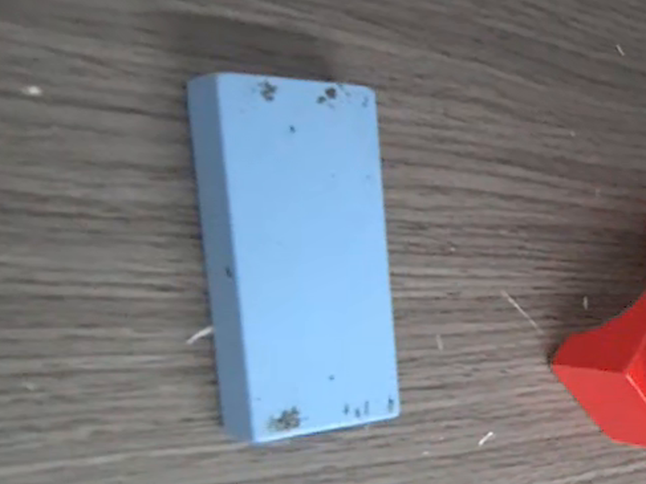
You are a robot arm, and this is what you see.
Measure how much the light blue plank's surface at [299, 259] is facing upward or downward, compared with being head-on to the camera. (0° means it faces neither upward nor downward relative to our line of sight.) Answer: Upward by 2 deg
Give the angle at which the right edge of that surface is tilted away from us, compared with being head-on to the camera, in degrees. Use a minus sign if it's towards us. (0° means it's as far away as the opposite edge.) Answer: 22
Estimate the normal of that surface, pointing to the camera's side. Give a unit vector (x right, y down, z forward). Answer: (0.39, -0.05, -0.92)
